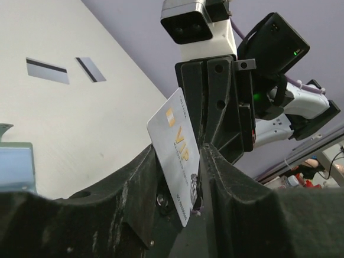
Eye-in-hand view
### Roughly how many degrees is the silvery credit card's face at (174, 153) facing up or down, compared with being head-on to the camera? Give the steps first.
Normal (right, down, forward): (0.89, -0.05, -0.46)
Result: 0 degrees

